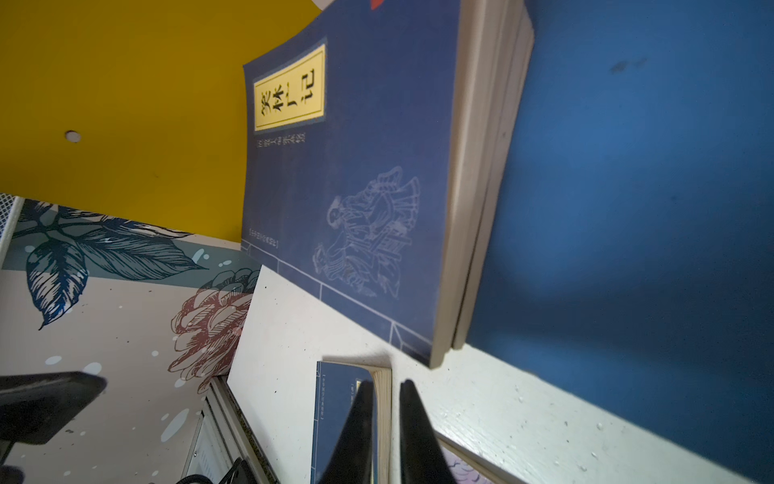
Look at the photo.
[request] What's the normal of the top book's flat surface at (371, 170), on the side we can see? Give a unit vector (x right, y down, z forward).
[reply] (-0.71, 0.05, -0.70)
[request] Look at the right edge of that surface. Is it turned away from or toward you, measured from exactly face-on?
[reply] toward
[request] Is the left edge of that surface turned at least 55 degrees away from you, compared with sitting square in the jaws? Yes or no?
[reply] no
